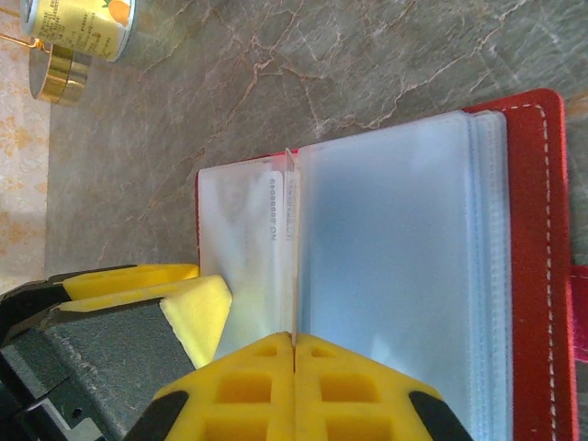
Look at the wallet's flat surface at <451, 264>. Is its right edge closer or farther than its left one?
closer

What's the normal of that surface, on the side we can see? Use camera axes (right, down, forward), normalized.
x=-0.66, y=-0.03, z=-0.75

